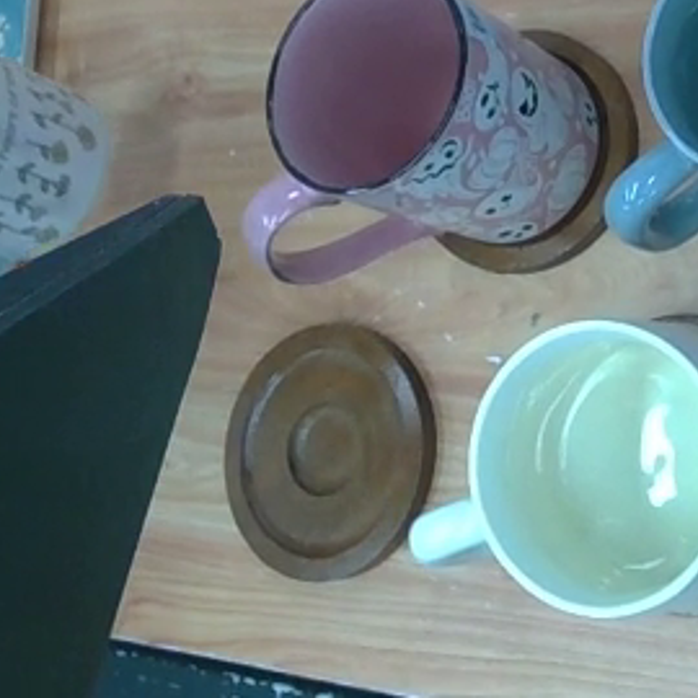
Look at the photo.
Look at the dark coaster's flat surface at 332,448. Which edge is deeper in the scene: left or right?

left

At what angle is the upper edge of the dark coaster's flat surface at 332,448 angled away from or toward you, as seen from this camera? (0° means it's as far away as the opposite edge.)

away by 1 degree

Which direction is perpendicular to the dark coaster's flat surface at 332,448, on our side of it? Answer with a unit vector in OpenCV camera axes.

[-0.59, -0.08, -0.80]

